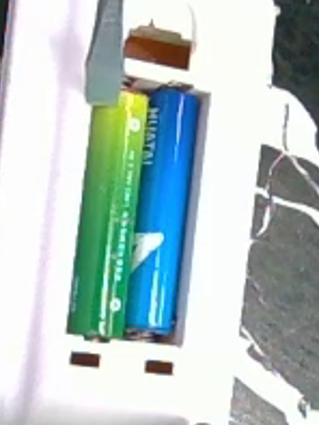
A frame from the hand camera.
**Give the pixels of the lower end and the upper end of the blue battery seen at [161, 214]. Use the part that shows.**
[147, 334] and [176, 89]

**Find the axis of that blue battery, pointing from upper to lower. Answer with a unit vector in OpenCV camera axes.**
x=-0.11, y=0.98, z=-0.14

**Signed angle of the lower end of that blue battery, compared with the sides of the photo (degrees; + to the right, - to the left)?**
-7

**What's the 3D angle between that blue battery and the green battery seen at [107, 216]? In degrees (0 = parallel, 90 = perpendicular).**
1 deg

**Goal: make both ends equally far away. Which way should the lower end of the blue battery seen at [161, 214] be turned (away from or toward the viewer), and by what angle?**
turn it 8 deg away from the viewer

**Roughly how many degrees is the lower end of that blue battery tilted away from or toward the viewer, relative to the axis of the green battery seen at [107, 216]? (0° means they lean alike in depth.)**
1 deg toward

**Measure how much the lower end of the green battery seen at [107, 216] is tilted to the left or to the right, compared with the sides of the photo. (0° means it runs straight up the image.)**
6 deg left

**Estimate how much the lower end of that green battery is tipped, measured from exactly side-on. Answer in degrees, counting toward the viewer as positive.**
6

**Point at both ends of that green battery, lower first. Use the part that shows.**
[94, 336] and [121, 91]

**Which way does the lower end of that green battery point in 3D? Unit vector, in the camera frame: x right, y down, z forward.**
x=-0.10, y=0.99, z=-0.12

